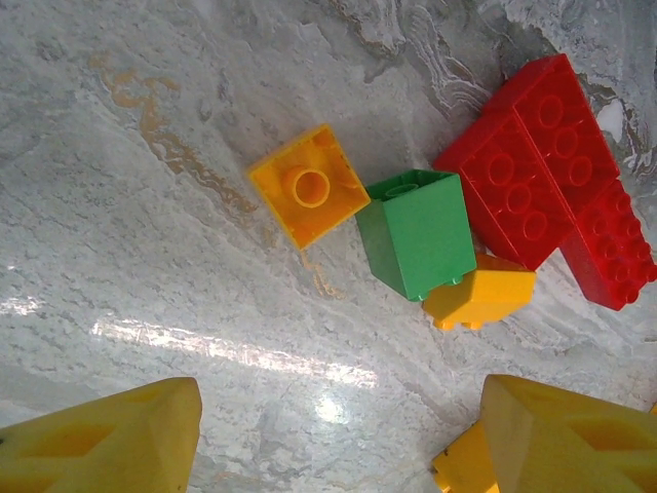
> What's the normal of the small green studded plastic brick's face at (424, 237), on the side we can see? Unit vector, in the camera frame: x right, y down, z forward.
(0.29, 0.21, -0.93)
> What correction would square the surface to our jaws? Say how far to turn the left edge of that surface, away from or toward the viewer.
turn it 18° away from the viewer
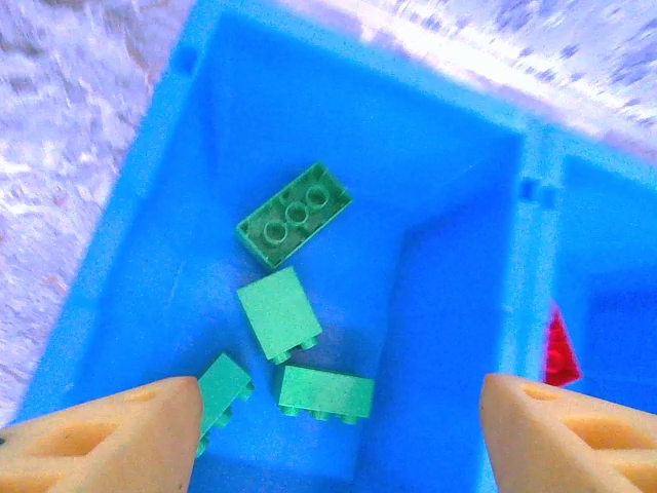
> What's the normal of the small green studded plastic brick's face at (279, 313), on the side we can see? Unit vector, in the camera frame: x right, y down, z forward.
(0.25, -0.22, -0.94)
